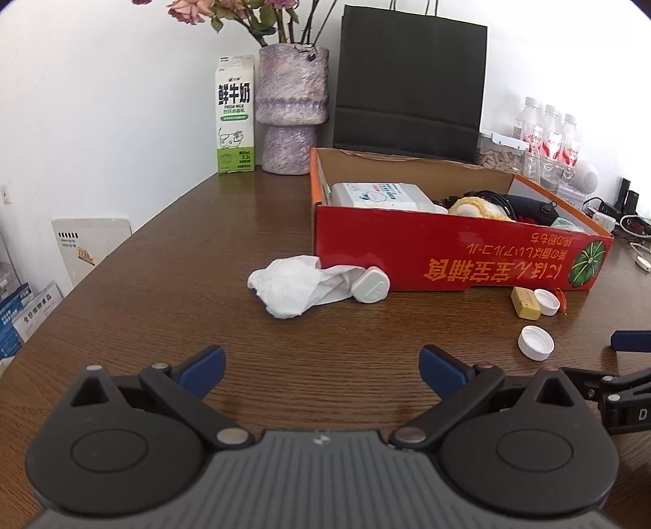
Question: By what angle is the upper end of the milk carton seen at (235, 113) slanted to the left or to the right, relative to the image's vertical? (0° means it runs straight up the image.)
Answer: 1° left

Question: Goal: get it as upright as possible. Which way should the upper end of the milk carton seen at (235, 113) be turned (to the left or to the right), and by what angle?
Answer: 0°

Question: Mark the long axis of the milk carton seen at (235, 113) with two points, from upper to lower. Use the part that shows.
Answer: (235, 55) and (237, 171)

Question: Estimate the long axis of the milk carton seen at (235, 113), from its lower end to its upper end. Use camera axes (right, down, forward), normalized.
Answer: x=0.03, y=-0.86, z=-0.50

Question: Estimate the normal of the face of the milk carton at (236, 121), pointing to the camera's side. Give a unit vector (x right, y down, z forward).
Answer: x=0.16, y=0.50, z=-0.85

